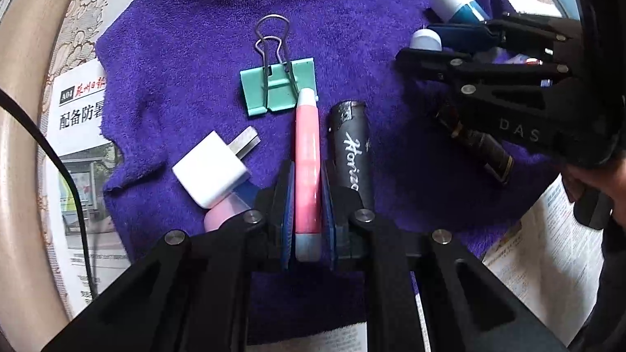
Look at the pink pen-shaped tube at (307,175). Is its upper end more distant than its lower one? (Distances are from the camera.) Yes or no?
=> Yes.
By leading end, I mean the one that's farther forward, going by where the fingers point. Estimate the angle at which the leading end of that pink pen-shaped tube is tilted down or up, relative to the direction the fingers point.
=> 47° up.
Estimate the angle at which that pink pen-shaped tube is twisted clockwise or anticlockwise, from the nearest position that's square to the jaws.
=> 0°.
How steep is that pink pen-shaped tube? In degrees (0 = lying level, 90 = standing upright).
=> 4°.
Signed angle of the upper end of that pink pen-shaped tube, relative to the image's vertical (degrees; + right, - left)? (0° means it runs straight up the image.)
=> 0
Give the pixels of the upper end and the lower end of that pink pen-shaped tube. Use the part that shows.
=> (307,88) and (307,261)
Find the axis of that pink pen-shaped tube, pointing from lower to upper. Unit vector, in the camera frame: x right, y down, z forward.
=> x=-0.01, y=-0.98, z=0.20
